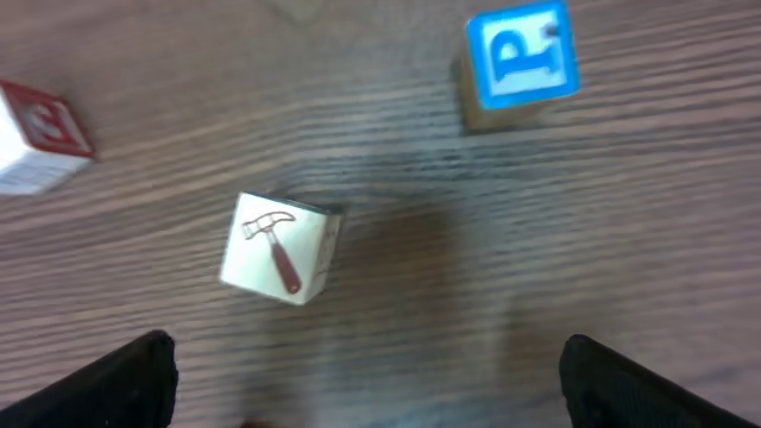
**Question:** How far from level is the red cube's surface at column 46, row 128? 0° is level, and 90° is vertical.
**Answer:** 87°

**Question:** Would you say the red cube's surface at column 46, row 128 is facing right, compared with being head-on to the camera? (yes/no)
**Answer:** yes

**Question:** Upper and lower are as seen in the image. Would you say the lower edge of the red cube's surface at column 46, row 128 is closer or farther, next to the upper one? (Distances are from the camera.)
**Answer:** closer

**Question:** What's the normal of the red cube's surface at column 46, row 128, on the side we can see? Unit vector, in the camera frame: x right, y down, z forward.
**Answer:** x=0.87, y=-0.48, z=-0.12

